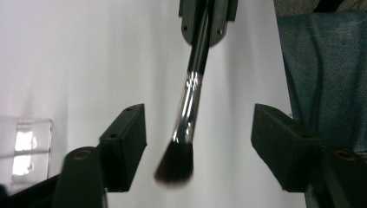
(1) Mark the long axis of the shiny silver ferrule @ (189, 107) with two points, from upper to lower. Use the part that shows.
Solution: (195, 72) and (182, 143)
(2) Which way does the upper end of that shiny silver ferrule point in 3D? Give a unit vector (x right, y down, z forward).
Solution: x=0.19, y=-0.98, z=0.01
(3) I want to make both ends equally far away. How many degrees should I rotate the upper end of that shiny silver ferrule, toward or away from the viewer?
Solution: 0 degrees
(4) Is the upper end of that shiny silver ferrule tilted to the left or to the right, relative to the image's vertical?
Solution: right
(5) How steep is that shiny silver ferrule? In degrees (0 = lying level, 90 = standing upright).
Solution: 5 degrees
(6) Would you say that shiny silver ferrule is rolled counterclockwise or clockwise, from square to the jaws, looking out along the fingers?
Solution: CW
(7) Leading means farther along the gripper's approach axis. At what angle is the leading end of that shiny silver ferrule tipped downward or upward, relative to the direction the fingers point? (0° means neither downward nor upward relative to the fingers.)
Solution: up by 72 degrees
